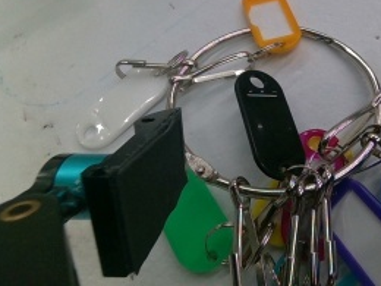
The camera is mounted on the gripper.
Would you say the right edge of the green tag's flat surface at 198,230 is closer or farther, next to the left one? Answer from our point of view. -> closer
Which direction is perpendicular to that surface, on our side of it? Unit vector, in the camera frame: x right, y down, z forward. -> (-0.38, -0.34, -0.86)
